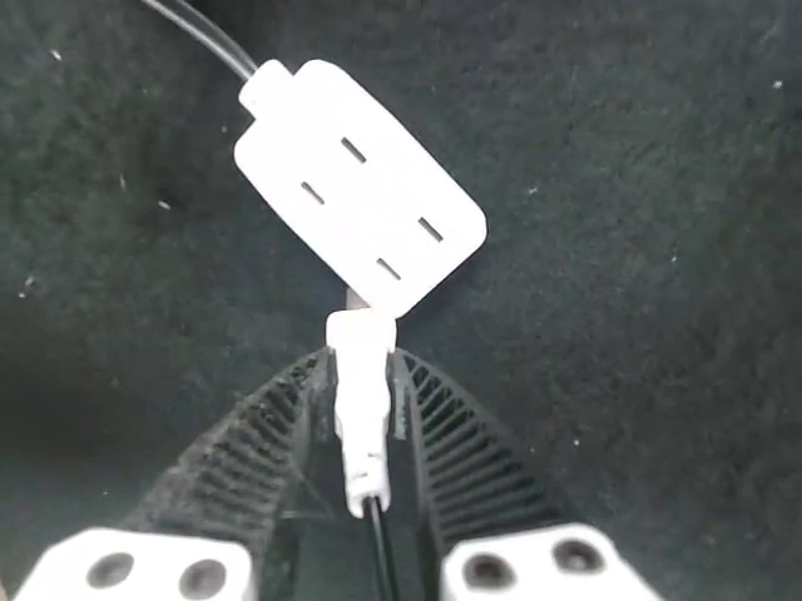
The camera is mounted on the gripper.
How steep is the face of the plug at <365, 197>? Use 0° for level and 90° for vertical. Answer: 3°
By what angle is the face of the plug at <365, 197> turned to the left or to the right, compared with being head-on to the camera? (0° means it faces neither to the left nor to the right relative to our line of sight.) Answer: Left by 6°
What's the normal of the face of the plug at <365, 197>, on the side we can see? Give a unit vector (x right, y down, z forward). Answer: x=-0.04, y=0.36, z=-0.93
